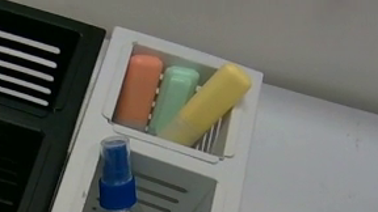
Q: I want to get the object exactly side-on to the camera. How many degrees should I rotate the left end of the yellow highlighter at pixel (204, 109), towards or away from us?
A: Turn it towards us by 8 degrees.
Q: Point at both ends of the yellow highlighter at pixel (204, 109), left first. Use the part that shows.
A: (168, 145) and (243, 71)
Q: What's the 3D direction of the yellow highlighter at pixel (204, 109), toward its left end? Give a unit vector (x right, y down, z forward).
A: x=-0.70, y=0.70, z=0.15
